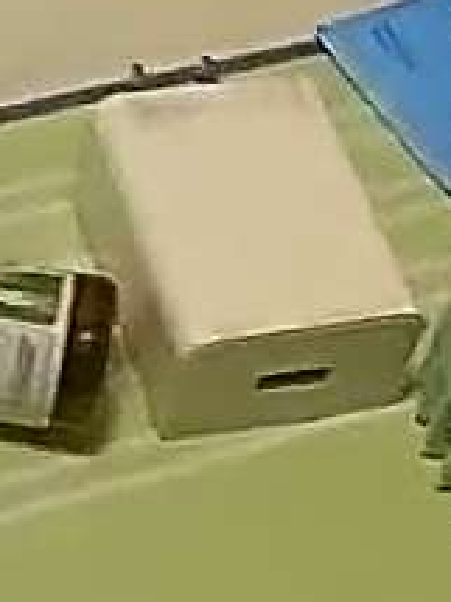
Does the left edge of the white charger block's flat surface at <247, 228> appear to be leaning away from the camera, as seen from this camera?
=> No.
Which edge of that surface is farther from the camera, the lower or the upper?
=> Upper.
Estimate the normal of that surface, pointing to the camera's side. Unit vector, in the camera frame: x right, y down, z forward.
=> x=0.19, y=-0.59, z=-0.78
